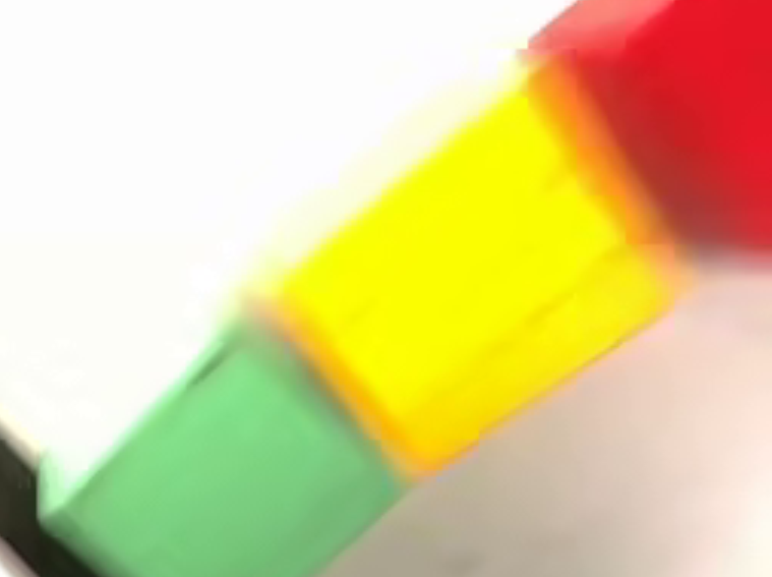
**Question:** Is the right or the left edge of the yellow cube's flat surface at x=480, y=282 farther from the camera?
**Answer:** the right edge

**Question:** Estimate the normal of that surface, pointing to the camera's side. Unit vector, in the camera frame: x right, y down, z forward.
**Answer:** (0.29, 0.11, -0.95)

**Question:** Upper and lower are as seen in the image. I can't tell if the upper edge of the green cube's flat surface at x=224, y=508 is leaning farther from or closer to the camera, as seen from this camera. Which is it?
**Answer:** closer to the camera

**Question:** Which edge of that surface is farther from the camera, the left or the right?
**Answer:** the right edge

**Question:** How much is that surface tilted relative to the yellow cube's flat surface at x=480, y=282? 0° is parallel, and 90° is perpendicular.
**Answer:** 4 degrees

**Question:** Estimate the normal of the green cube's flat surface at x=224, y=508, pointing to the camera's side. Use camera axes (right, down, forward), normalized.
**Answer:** (0.24, 0.15, -0.96)

